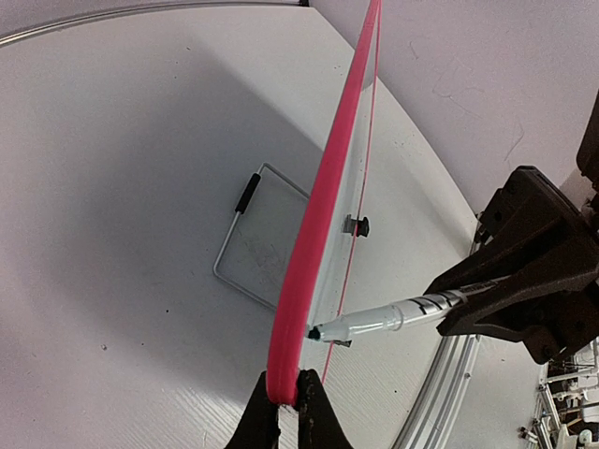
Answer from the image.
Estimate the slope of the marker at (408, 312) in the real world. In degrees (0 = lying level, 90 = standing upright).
18 degrees
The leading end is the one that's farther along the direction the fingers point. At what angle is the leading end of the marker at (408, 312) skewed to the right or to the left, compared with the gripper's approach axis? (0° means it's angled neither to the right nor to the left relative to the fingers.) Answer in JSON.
{"direction": "right", "degrees": 71}
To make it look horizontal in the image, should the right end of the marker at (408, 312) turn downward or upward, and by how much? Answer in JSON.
{"turn": "down", "degrees": 16}
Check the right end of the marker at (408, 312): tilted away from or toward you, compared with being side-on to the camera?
away
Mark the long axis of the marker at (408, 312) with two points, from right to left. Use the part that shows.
(506, 279) and (308, 336)
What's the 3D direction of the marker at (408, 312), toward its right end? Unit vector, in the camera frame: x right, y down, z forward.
x=0.94, y=-0.08, z=0.34
